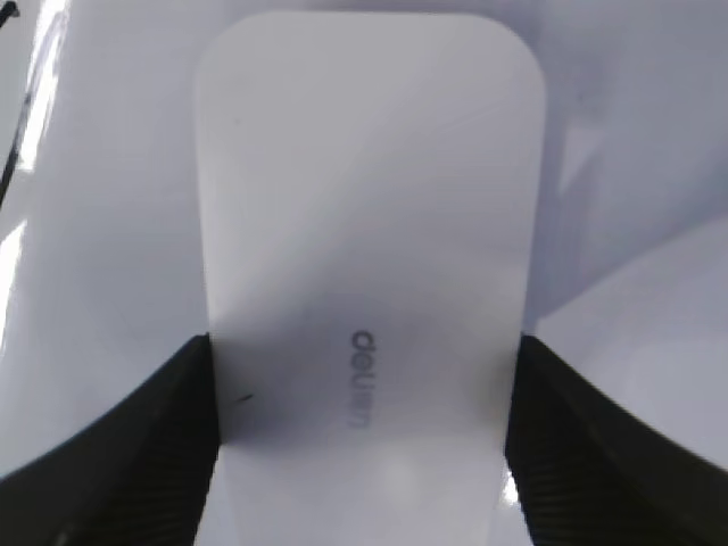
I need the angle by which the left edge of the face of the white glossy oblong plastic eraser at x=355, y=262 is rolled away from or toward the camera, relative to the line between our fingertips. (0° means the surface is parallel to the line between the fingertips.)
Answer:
1° away from the camera.
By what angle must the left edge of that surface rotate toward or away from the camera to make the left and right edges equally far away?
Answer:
Turn it 1° toward the camera.
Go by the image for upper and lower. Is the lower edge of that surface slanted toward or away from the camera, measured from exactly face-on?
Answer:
Away from the camera.
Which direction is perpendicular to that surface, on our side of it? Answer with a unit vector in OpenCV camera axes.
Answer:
[0.00, 0.35, -0.94]
